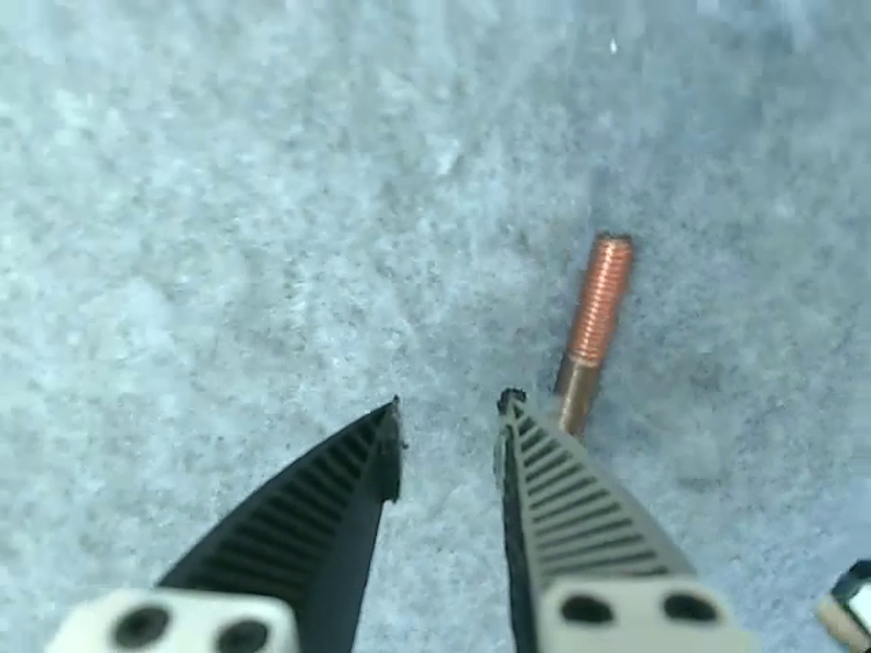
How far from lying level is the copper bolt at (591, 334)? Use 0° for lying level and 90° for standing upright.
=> 1°
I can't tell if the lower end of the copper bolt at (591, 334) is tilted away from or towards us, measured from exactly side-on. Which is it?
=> away
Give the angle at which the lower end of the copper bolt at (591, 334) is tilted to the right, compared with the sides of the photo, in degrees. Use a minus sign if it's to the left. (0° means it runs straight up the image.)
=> -15
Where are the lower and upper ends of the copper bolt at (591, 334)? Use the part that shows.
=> (565, 432) and (618, 234)
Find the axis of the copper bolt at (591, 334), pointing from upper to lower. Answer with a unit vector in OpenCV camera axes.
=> x=-0.12, y=0.88, z=0.47
